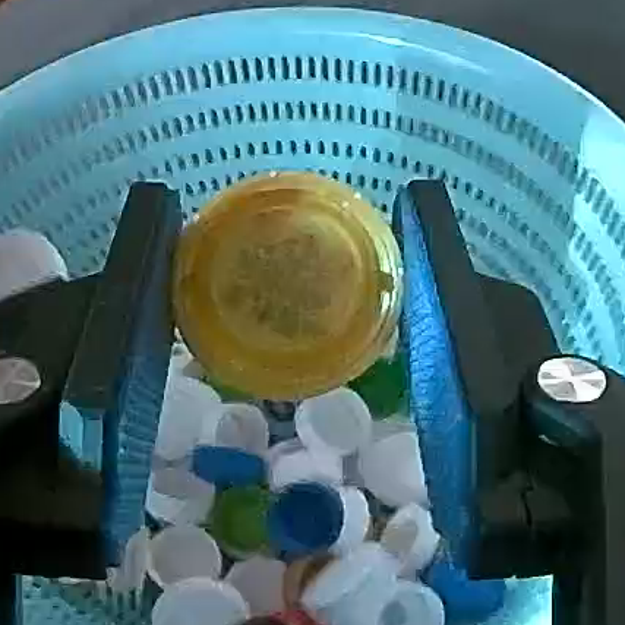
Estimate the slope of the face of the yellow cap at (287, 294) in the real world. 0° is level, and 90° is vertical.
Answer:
42 degrees
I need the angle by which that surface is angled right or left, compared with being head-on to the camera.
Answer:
Left by 1 degree
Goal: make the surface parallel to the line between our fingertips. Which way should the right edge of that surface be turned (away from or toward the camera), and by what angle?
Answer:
Turn it away from the camera by 2 degrees
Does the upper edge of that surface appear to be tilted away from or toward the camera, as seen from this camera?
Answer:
Toward the camera
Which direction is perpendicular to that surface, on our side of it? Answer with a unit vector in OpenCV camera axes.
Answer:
[0.01, 0.16, -0.99]
